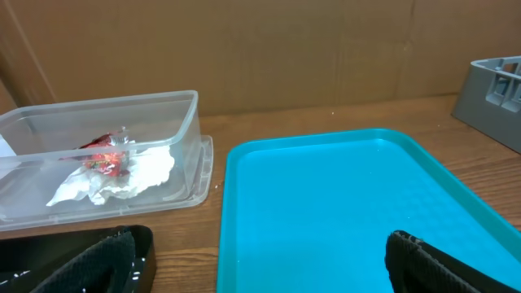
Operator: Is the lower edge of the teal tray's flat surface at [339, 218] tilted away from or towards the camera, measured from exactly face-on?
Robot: towards
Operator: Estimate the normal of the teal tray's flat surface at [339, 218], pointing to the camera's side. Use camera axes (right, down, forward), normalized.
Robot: (-0.08, -0.86, -0.51)
